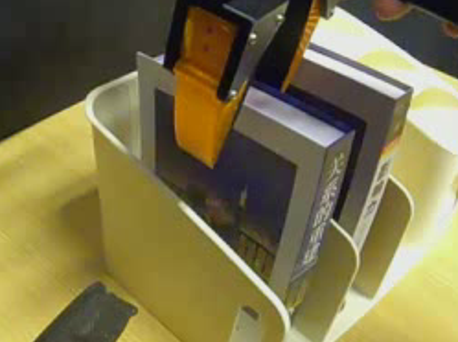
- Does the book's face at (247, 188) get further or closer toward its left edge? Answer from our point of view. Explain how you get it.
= Normal (right, down, forward): [-0.67, 0.37, -0.64]
Result: Further.
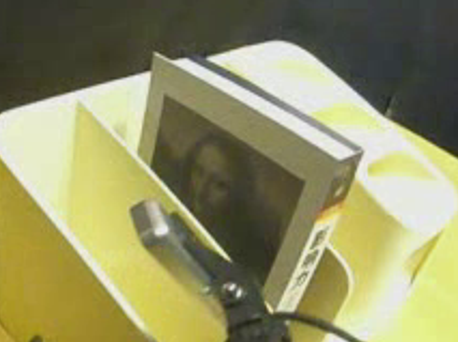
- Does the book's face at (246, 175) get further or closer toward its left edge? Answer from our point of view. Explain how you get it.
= Normal (right, down, forward): [-0.67, 0.23, -0.70]
Result: Further.
